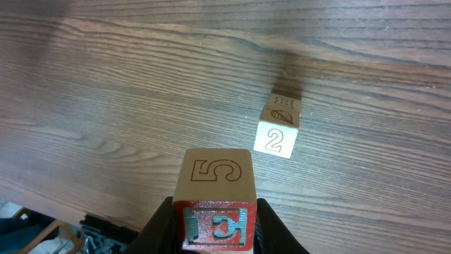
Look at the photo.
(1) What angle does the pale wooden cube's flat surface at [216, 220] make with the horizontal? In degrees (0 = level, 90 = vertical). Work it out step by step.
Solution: Normal (right, down, forward): x=-0.01, y=0.42, z=-0.91
Up: x=-0.29, y=0.48, z=-0.83
Result: 17 deg
